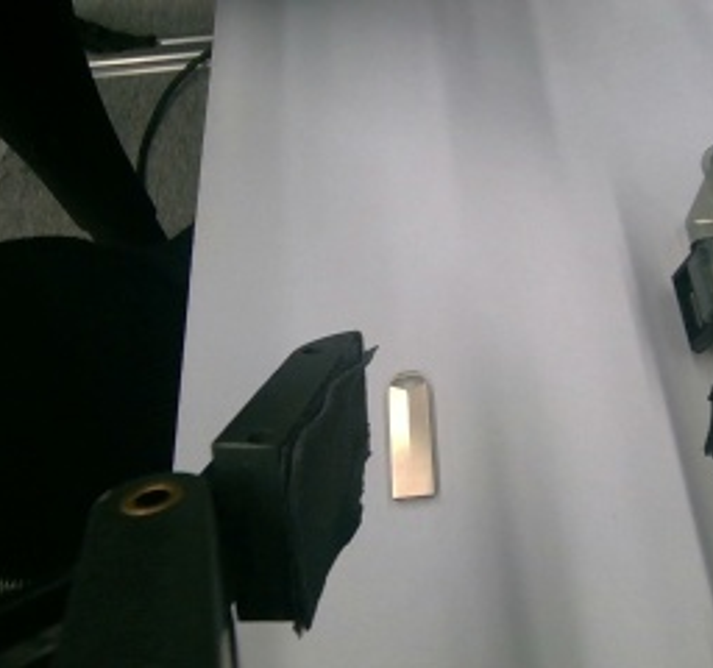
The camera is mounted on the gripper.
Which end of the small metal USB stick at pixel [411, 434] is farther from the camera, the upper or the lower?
the upper end
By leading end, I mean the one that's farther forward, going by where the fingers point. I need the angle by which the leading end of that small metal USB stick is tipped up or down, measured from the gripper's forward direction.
up by 48 degrees
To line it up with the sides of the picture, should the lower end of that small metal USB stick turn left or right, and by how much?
turn it left by 2 degrees
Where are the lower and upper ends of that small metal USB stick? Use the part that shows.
[413, 498] and [409, 371]
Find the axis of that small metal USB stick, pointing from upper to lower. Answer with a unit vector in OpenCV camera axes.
[0.00, 0.91, -0.41]
